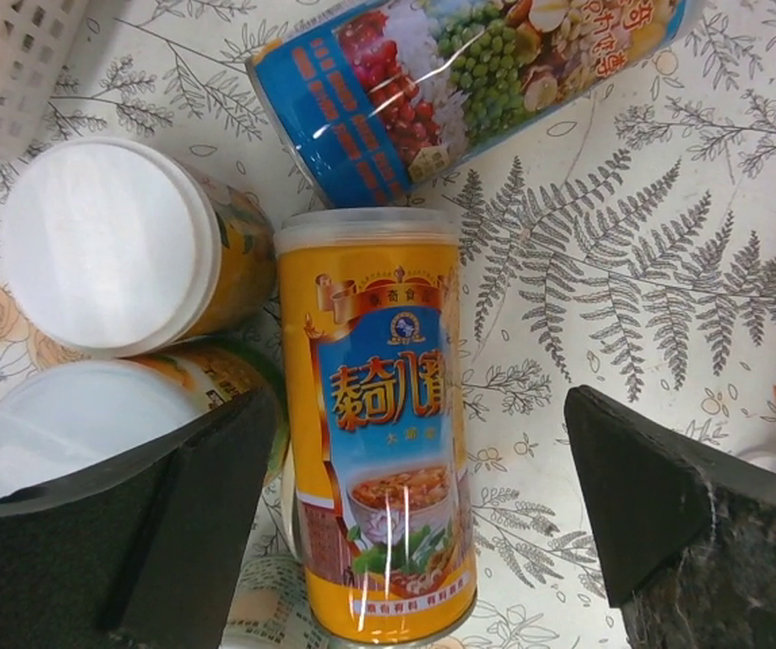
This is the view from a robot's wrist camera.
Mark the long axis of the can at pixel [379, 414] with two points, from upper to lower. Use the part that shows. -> [369, 208] and [391, 644]
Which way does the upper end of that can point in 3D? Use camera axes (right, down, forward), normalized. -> [-0.05, -1.00, -0.08]
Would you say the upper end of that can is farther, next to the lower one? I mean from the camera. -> no
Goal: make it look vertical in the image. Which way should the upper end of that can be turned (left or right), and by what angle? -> turn it 3 degrees right
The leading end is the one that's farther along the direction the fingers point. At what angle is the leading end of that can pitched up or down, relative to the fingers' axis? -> 45 degrees up
